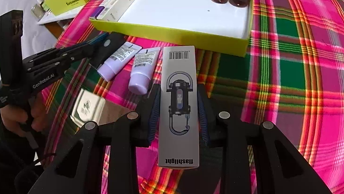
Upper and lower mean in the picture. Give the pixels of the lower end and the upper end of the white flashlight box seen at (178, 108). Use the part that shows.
(179, 168) and (179, 46)
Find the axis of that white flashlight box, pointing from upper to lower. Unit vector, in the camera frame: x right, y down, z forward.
(-0.02, 0.95, -0.30)
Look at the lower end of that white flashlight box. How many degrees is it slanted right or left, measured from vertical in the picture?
0 deg
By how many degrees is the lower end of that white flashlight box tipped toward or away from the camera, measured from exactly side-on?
16 deg toward
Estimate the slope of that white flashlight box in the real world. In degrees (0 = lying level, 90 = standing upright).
0 deg
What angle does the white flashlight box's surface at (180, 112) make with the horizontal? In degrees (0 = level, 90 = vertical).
9 deg
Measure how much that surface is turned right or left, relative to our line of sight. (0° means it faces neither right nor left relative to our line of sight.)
4 deg left
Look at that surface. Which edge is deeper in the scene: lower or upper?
upper
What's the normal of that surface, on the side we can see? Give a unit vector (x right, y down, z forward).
(-0.12, -0.30, -0.95)
